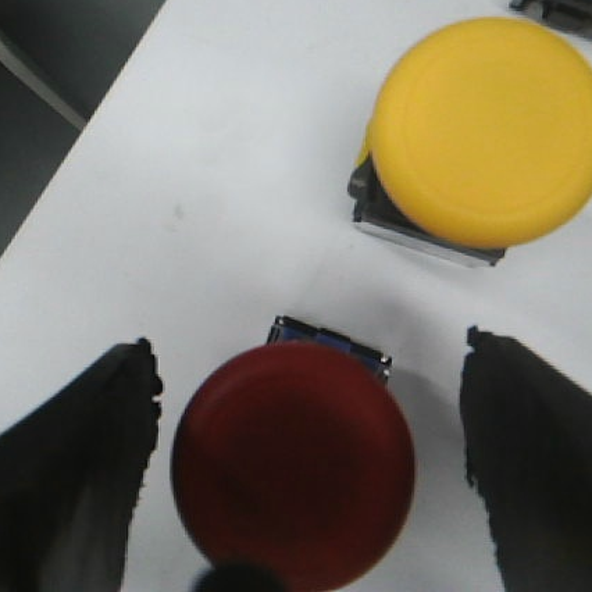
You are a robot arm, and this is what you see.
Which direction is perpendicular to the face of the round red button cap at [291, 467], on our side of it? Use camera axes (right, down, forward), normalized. x=-0.06, y=-0.03, z=-1.00
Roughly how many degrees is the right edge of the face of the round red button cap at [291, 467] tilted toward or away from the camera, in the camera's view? 4 degrees toward
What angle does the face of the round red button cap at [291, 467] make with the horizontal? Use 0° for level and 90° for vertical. 1 degree
